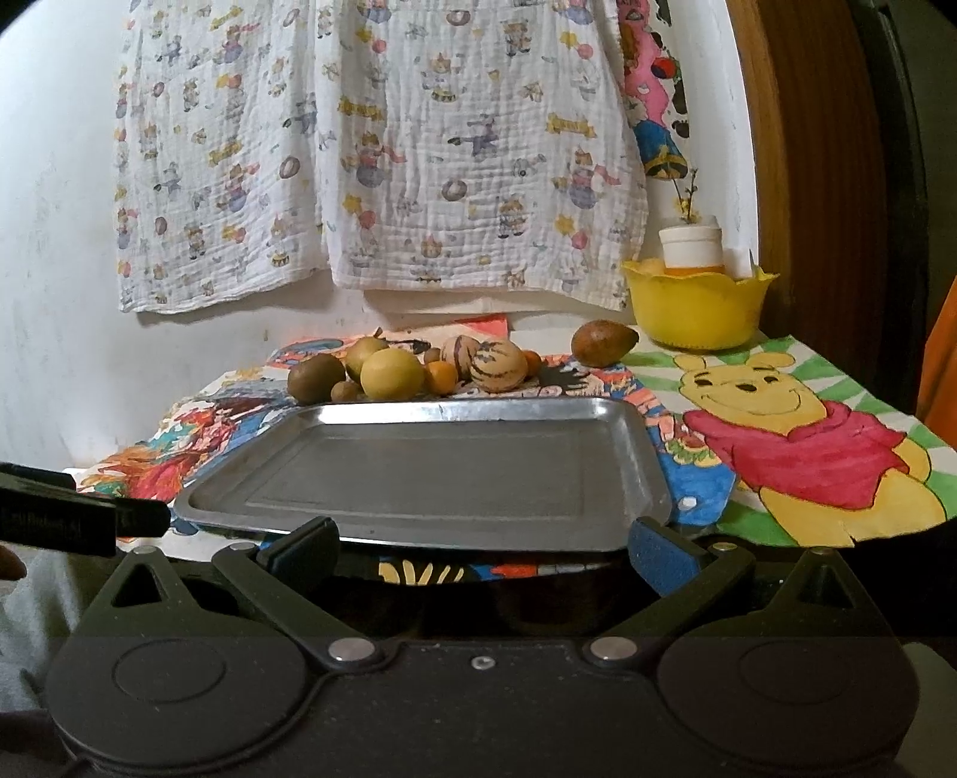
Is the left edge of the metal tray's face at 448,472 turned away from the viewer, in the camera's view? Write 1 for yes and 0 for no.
1
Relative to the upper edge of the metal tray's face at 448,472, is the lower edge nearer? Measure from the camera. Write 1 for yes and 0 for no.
1
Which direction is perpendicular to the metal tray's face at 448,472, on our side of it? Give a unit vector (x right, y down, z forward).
(-0.10, -0.94, -0.33)
